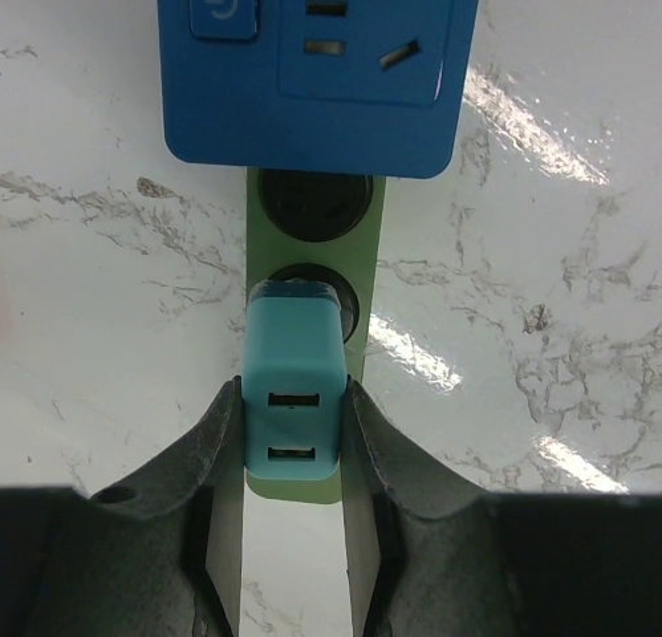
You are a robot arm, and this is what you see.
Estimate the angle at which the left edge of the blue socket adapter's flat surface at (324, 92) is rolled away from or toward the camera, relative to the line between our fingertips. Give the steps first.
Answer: Normal (right, down, forward): (-0.01, 0.44, -0.90)
Line between the fingertips: (1.00, -0.01, 0.06)
Result: 4 deg away
